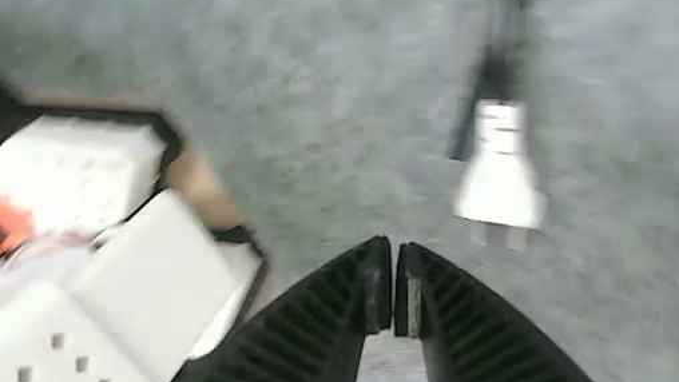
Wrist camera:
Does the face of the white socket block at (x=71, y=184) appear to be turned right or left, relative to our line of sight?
Left
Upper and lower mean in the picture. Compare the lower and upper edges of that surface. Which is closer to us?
The upper edge
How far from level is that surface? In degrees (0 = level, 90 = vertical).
5 deg
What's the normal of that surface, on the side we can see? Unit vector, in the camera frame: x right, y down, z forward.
(-0.29, 0.54, -0.79)
